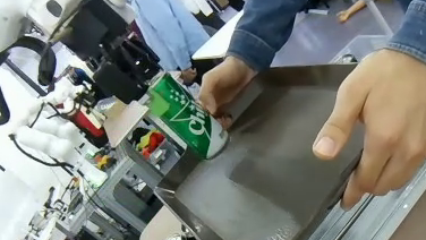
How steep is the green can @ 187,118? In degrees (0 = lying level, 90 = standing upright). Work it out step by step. Ends: upper 154,84; lower 220,151
Axis, lower to upper (right, down, forward): (-0.62, -0.66, -0.43)
Up: (-0.67, -0.68, -0.30)
Result: 82 deg.
